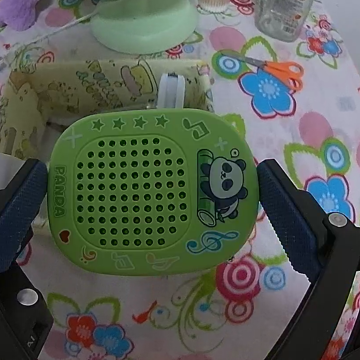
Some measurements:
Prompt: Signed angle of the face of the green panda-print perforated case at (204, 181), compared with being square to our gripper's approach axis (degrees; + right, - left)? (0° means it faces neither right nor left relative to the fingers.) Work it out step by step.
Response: Normal (right, down, forward): (0.05, -0.11, -0.99)
Fingers: (-0.09, -0.56, 0.82)
Result: -4

